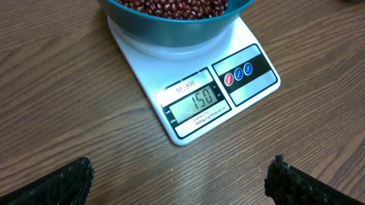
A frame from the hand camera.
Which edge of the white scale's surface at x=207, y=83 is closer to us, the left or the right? left
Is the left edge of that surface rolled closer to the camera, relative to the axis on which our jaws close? yes
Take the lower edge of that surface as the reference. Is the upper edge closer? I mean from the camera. no
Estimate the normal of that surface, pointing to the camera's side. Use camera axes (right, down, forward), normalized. (0.15, -0.20, -0.97)
